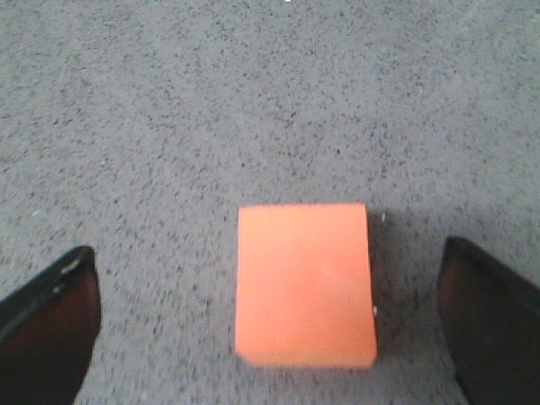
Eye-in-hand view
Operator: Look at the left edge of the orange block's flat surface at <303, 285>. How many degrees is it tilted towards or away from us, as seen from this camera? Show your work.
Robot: Normal (right, down, forward): x=-0.09, y=-0.38, z=-0.92
Result: 2 degrees away from us
